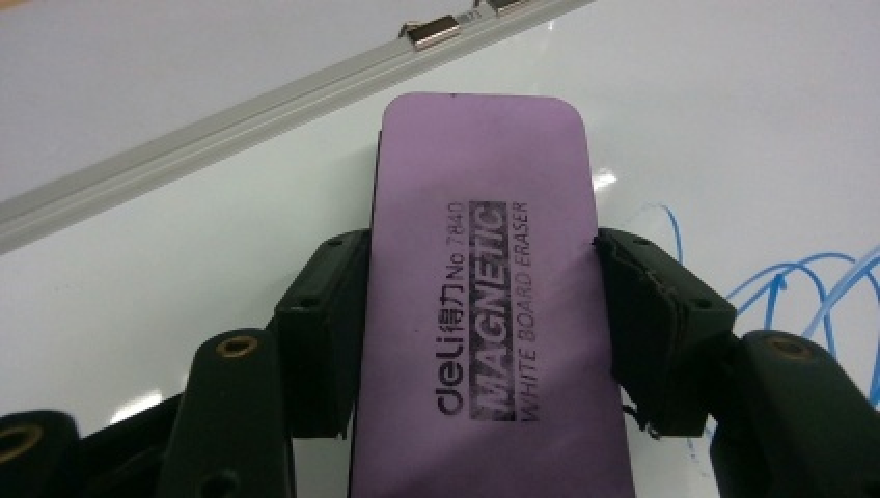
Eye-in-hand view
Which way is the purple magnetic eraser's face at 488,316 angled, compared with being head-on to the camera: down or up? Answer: Up.
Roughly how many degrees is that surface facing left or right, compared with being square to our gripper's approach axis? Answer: 1° right.
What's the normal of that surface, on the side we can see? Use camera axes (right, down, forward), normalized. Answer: [0.02, -0.39, -0.92]
